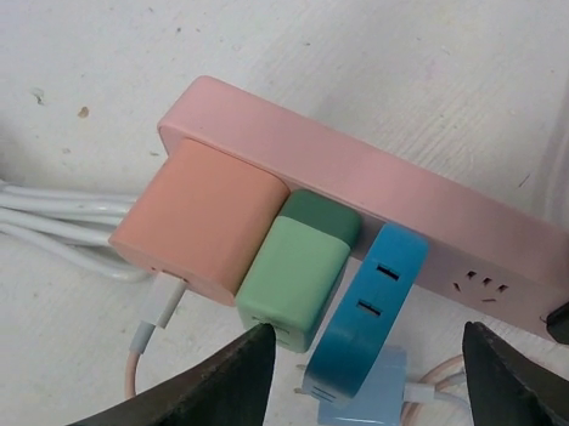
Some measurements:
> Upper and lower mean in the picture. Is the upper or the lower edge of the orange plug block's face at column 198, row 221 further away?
the upper edge
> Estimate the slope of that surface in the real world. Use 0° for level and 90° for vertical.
17 degrees
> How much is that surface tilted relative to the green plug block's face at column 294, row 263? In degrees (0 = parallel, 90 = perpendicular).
3 degrees
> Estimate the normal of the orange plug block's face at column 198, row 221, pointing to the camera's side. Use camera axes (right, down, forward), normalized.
[-0.04, -0.36, -0.93]
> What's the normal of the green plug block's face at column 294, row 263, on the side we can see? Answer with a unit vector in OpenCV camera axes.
[-0.03, -0.40, -0.92]
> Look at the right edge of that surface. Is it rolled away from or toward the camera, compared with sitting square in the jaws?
away from the camera
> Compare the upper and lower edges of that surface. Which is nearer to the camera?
the lower edge
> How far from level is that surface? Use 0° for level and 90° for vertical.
20 degrees
